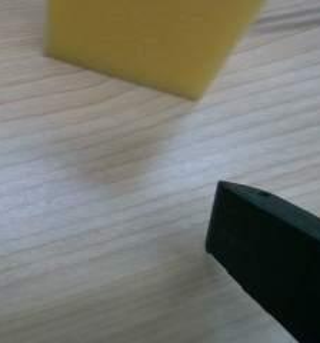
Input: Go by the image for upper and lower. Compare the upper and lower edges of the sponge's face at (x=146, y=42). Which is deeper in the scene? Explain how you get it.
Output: Normal (right, down, forward): [-0.19, 0.81, -0.55]
Result: lower
